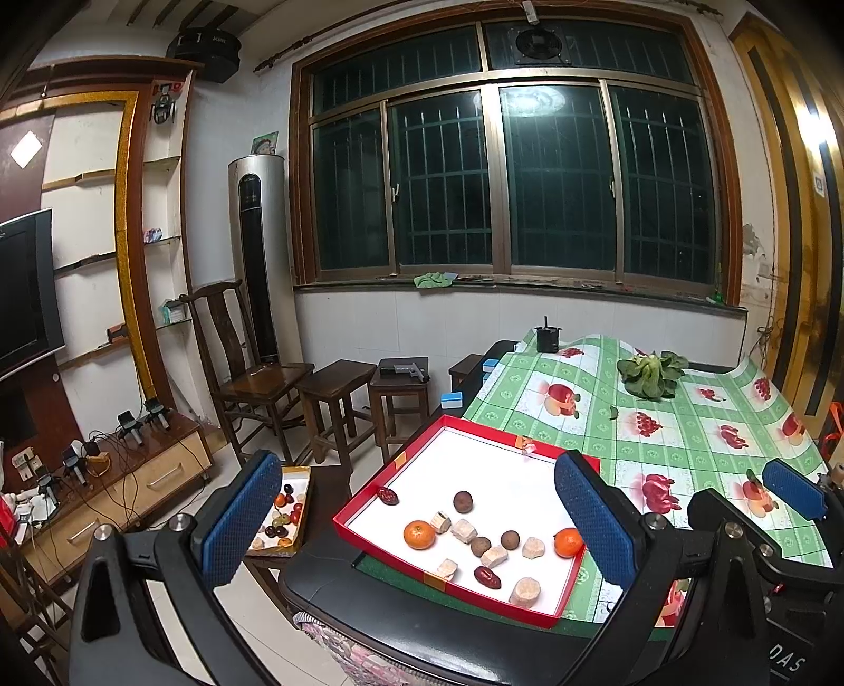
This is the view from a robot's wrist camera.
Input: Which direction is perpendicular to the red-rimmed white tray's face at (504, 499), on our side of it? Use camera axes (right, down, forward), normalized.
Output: x=-0.01, y=-0.94, z=-0.34
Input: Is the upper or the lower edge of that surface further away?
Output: Upper
